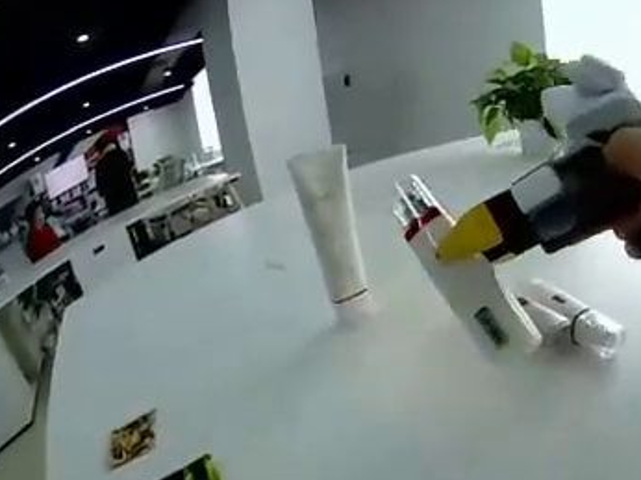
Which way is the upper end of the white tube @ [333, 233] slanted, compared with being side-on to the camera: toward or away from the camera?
Toward the camera

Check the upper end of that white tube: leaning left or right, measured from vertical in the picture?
Left

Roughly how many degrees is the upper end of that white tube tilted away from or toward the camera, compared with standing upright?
1° away from the camera

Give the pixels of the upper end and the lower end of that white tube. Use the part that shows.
[313, 150] and [355, 315]

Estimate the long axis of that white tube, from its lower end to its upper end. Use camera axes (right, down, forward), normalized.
x=-0.27, y=-0.92, z=-0.28

